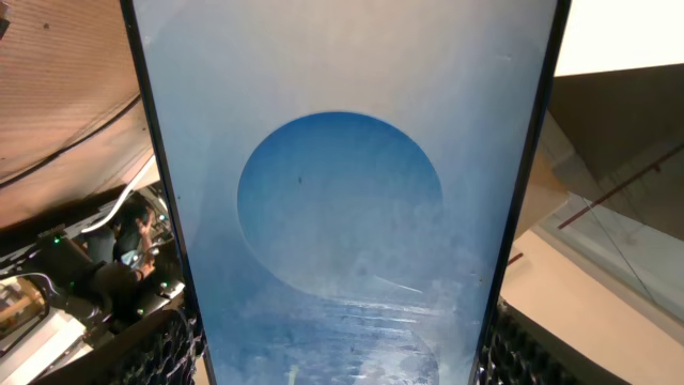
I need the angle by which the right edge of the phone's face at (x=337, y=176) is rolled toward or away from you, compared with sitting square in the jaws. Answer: 1 degree toward
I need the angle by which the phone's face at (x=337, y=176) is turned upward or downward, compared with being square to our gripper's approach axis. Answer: 4 degrees up
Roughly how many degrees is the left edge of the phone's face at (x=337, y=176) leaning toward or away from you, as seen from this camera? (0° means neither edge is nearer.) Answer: 2 degrees away
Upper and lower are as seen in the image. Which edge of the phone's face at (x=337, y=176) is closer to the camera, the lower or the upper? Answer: upper
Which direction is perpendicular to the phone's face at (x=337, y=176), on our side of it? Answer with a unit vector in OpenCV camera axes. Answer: x=-0.03, y=0.37, z=-0.93
